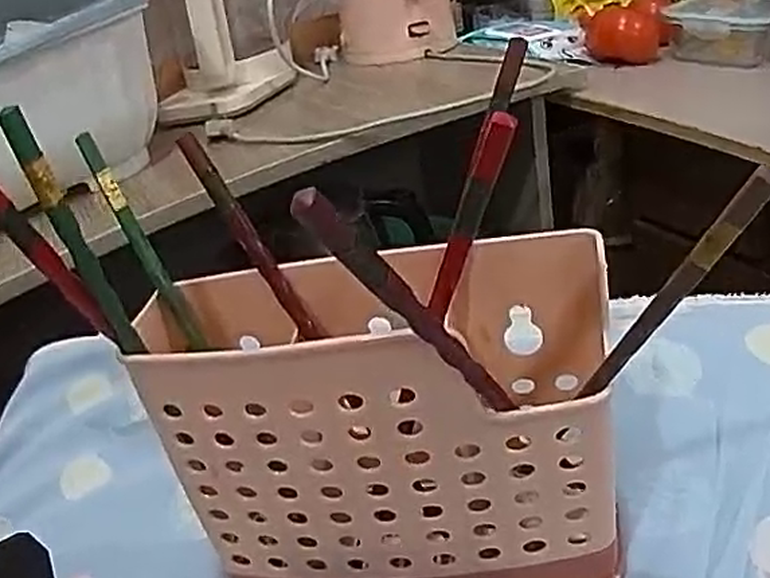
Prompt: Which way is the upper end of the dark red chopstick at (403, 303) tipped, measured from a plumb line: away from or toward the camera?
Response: Toward

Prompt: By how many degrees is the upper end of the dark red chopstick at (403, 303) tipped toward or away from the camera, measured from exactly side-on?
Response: Toward by 49 degrees

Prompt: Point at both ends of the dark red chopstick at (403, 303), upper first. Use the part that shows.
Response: (295, 195) and (512, 413)

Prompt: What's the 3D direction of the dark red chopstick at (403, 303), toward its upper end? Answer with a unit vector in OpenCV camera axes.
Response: [-0.50, -0.50, -0.71]

